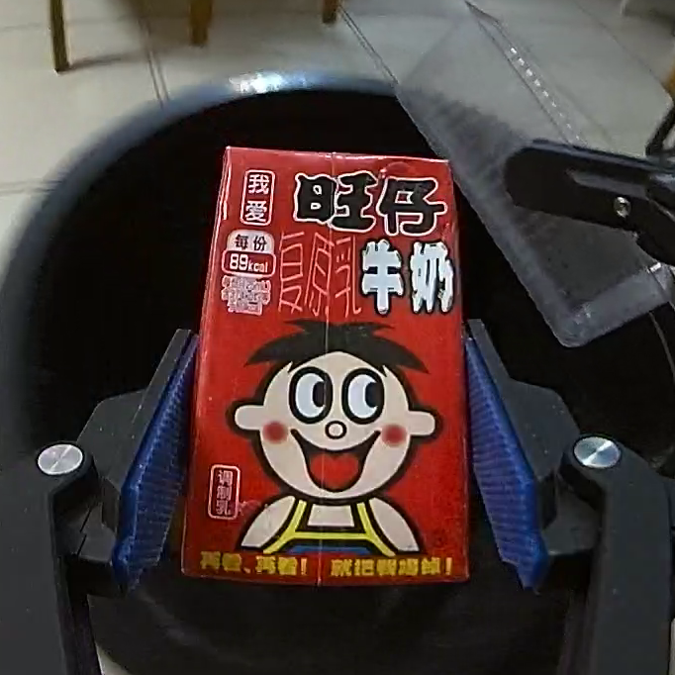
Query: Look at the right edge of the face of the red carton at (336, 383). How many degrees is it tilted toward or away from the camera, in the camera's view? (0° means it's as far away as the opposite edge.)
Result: Away by 7 degrees.
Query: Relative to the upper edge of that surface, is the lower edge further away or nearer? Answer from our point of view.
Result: Nearer.
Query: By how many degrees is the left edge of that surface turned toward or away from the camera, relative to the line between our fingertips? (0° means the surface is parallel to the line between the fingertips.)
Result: Toward by 6 degrees.
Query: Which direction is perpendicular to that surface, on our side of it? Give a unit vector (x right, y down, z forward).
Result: [0.12, -0.29, -0.95]
